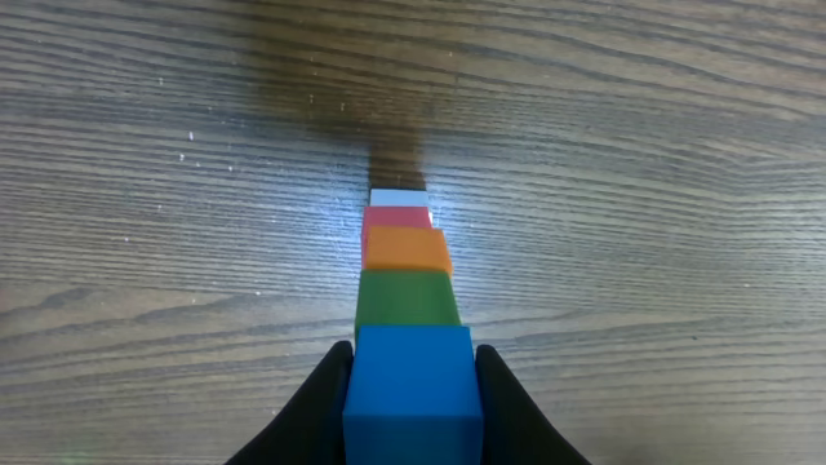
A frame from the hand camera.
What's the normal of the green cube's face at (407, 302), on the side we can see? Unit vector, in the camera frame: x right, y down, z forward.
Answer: (0.02, -0.84, -0.54)
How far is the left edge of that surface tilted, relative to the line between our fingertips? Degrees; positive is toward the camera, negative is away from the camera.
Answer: 4
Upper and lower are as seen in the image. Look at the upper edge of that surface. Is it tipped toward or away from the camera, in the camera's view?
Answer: away
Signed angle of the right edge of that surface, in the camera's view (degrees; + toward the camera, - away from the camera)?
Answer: -1
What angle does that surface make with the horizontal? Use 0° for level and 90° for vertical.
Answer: 82°
